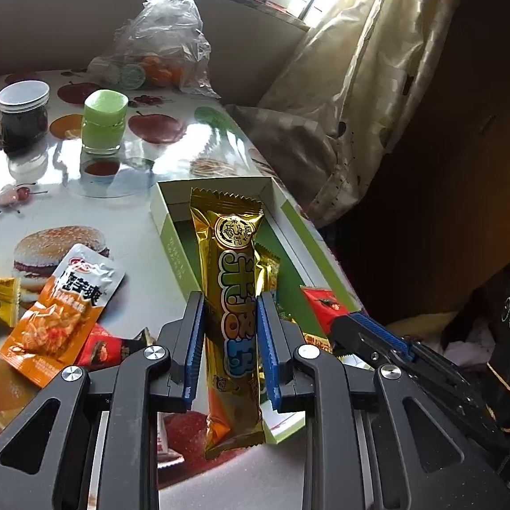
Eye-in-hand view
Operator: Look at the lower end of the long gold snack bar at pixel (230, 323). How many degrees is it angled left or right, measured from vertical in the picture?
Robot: right by 3°
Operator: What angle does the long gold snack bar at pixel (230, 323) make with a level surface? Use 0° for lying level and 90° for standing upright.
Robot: 26°
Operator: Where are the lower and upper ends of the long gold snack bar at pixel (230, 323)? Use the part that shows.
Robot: (236, 457) and (223, 187)
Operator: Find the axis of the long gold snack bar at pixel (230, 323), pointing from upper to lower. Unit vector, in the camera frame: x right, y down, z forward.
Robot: x=0.06, y=0.99, z=-0.09
